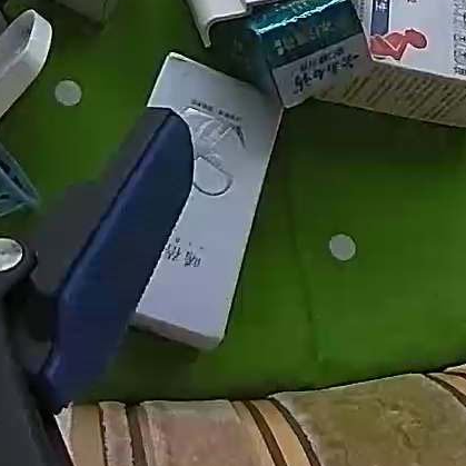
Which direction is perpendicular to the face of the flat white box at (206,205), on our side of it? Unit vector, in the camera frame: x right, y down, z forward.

[0.20, -0.19, -0.96]

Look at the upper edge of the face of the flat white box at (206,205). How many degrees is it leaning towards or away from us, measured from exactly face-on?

13° away

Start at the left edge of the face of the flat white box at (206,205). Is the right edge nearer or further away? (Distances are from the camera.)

further away

